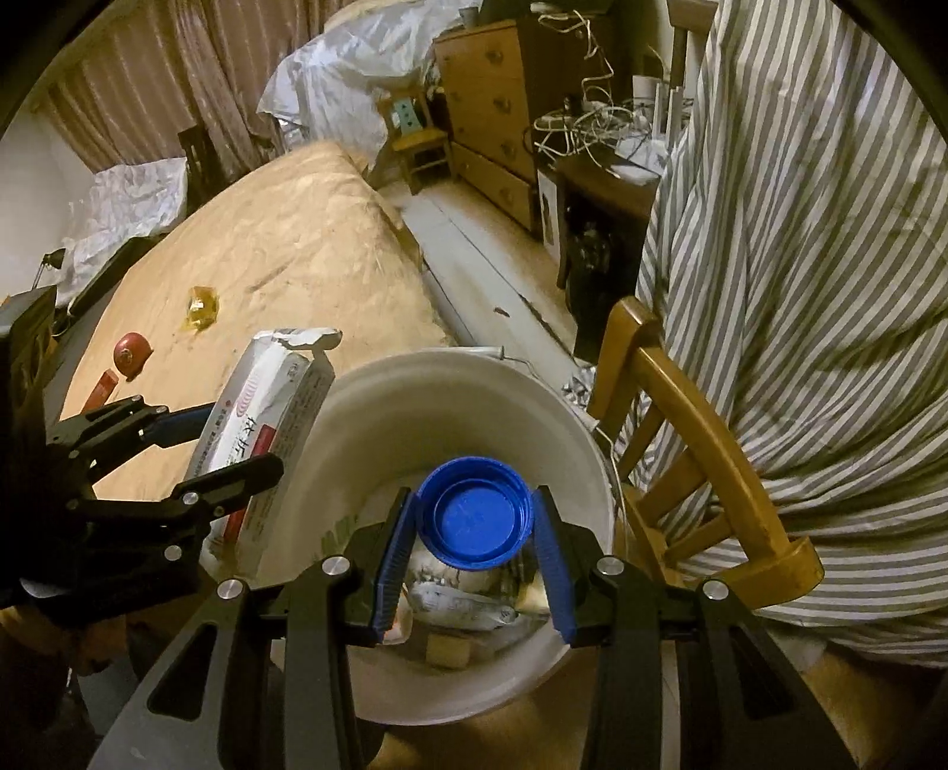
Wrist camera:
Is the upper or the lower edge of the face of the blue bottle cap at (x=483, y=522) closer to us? the lower edge
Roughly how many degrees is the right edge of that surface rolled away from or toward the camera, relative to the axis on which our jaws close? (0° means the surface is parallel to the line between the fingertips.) 1° toward the camera
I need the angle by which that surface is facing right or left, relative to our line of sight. 0°
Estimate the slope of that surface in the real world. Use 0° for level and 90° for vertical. 10°
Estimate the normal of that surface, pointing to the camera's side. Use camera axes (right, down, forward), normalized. x=-0.02, y=-0.58, z=-0.82
